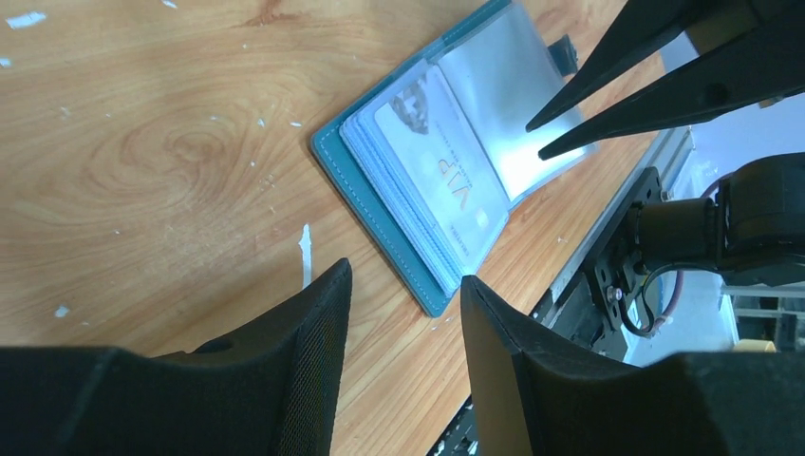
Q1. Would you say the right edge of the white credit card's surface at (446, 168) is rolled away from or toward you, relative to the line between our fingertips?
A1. Away.

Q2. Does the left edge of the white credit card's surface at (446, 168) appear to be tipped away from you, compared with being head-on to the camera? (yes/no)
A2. No.

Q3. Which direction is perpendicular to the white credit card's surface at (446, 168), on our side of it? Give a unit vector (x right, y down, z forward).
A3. [0.66, -0.09, -0.75]

